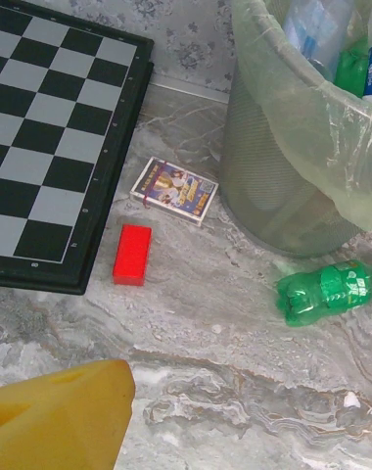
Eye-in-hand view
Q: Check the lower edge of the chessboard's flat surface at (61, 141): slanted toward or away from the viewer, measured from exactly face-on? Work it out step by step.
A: Normal (right, down, forward): [0.06, -0.43, -0.90]
Result: Toward
